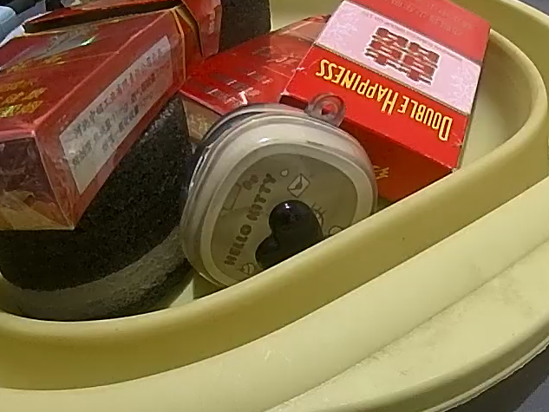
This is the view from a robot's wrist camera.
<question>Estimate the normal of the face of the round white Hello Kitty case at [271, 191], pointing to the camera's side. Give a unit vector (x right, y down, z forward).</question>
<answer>(0.12, 0.47, -0.88)</answer>
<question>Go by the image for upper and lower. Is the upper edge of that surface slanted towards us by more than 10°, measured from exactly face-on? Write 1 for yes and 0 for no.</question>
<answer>1</answer>
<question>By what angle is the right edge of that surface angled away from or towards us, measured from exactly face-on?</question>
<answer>Away from us by 7°.</answer>
